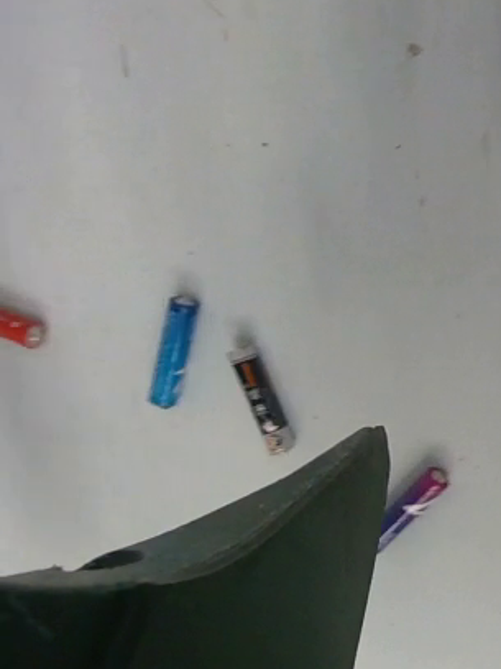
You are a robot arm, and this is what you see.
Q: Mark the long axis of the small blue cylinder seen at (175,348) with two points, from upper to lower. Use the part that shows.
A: (188,289) and (161,408)
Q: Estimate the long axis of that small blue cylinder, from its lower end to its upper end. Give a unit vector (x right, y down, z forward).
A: [0.23, -0.93, -0.30]
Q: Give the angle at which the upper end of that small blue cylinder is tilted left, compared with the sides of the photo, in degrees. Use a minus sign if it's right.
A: -13
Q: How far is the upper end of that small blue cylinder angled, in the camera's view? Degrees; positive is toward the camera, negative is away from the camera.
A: 20
